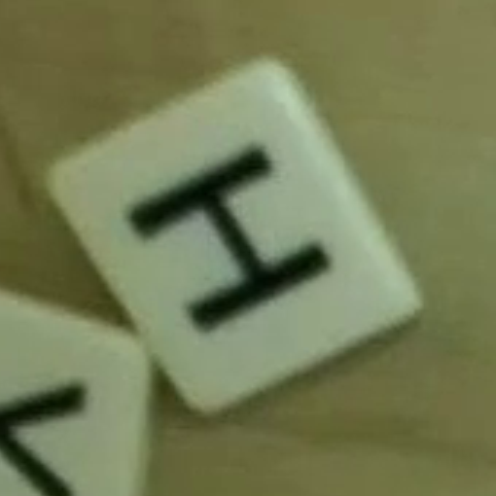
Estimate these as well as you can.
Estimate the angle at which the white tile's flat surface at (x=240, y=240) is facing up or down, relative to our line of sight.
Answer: Down by 5°.
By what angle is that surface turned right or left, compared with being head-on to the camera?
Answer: Left by 17°.
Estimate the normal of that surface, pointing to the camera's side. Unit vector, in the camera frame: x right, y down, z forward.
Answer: x=-0.29, y=0.08, z=-0.95
